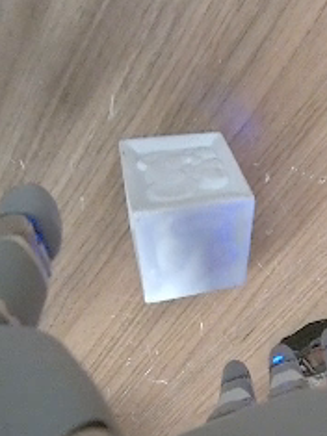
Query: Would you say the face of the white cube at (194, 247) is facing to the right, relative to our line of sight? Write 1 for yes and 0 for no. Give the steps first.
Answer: Normal (right, down, forward): [0.16, 0.57, -0.81]
Result: 1
